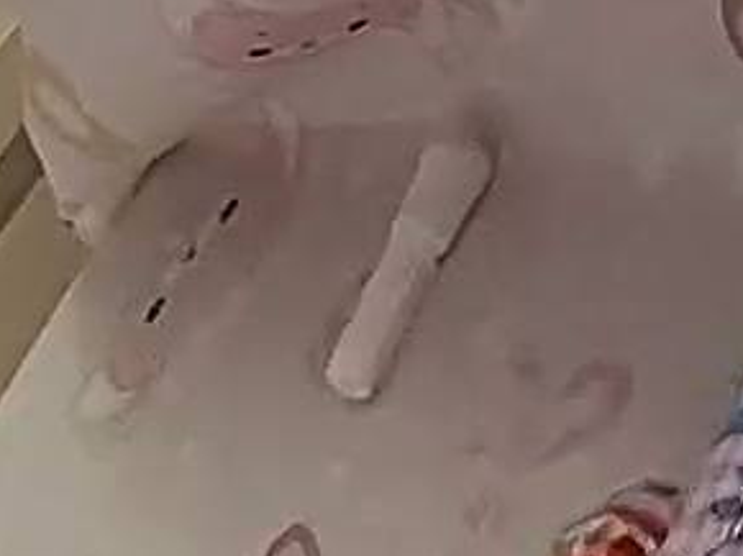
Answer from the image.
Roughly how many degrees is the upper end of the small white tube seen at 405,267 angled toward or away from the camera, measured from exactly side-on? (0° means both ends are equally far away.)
away by 25°
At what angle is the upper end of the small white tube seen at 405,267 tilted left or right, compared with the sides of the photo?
right by 26°
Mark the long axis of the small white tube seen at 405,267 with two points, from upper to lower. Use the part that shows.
474,135 and 342,401
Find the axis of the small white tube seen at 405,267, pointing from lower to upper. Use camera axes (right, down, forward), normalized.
[0.44, -0.80, 0.41]
